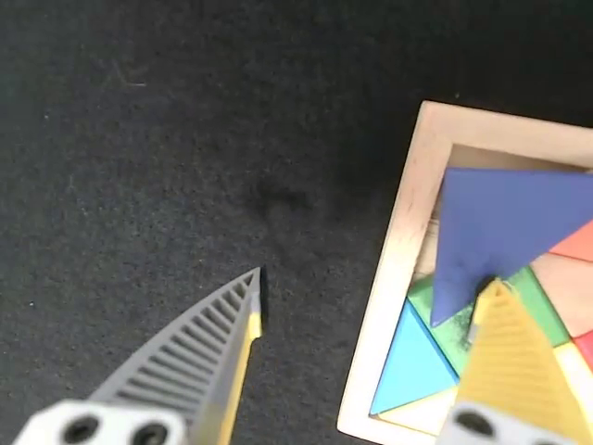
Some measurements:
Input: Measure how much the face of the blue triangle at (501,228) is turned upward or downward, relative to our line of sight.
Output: down by 24°
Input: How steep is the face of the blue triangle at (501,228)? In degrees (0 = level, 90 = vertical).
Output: 5°
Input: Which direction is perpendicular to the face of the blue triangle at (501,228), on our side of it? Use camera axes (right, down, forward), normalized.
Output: (-0.24, 0.40, -0.89)
